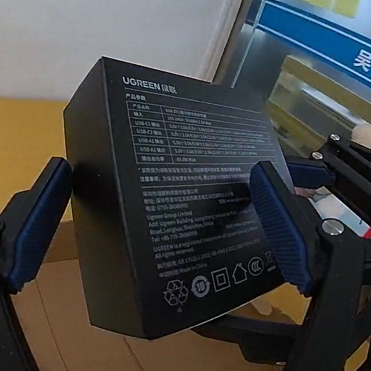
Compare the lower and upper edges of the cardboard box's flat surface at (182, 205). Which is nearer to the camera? lower
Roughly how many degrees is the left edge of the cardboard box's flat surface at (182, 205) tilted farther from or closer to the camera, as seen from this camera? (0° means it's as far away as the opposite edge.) closer by 36°
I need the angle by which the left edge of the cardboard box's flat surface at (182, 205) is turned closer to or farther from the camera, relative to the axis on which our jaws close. closer by 31°
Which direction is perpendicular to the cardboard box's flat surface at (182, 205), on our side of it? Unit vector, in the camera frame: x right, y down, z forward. x=0.59, y=-0.21, z=-0.78
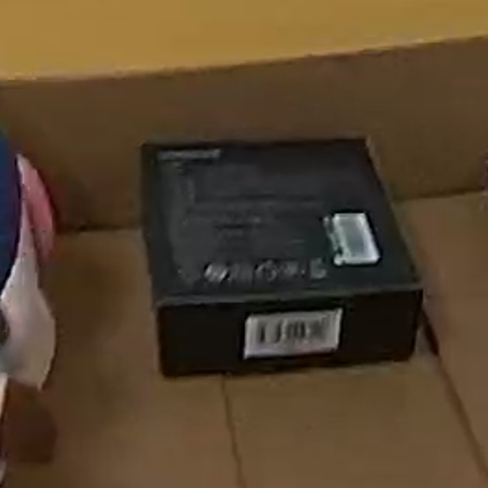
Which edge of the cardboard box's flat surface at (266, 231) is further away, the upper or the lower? upper
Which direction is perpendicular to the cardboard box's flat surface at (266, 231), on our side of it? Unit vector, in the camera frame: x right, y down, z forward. x=0.05, y=-0.74, z=-0.67
